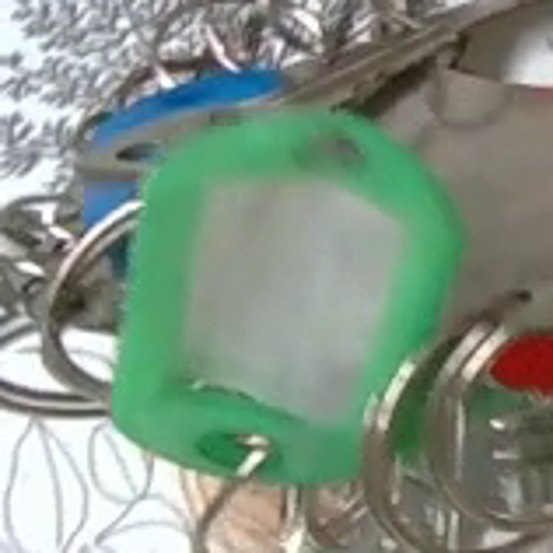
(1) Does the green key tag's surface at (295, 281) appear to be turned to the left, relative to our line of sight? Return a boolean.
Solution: True
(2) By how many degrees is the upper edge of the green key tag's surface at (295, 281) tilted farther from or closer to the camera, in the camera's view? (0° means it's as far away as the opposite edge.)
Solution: 42 degrees closer.
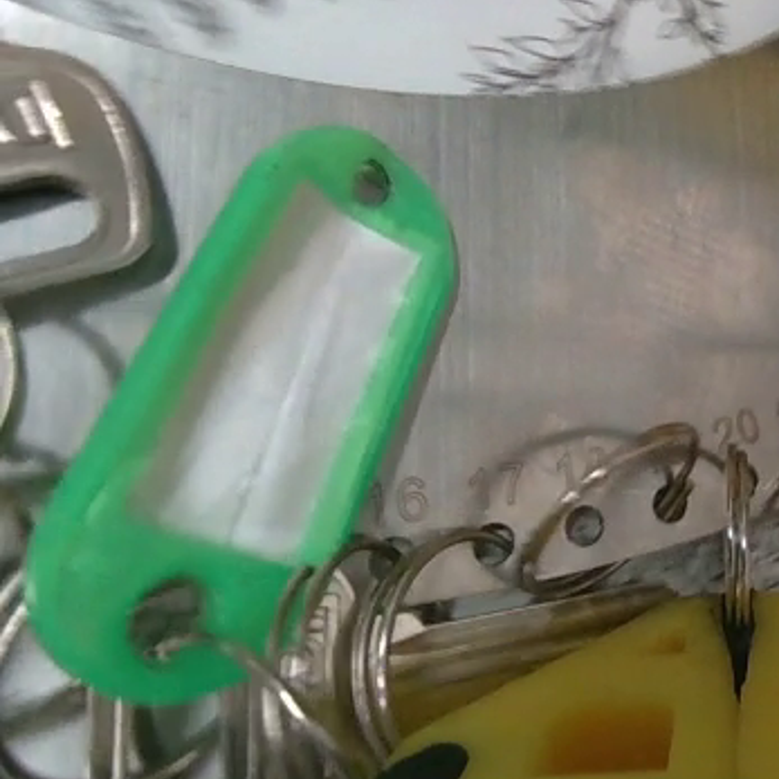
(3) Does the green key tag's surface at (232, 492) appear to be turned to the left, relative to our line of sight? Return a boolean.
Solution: False
